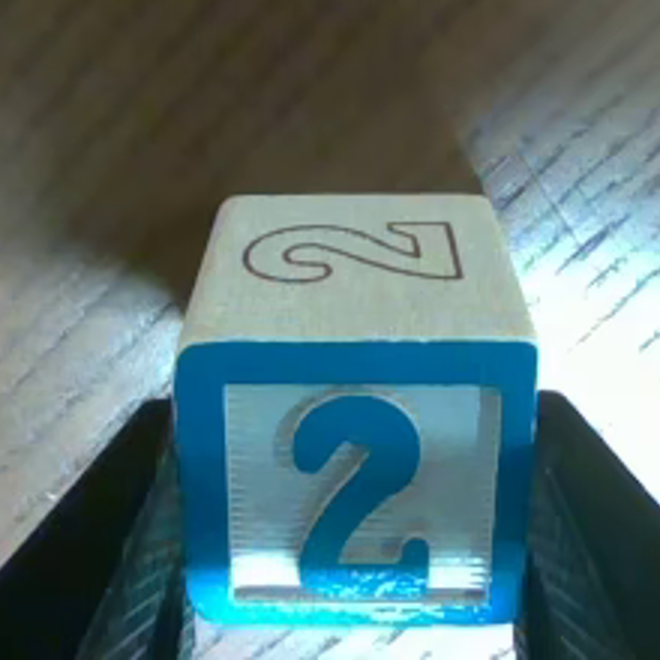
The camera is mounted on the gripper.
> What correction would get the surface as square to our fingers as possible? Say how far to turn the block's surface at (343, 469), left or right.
0°.
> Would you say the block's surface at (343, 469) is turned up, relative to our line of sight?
No.
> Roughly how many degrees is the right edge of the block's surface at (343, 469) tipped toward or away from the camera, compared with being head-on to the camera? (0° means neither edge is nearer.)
1° toward.
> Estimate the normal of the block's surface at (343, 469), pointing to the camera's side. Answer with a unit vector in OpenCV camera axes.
[-0.02, 0.46, -0.89]
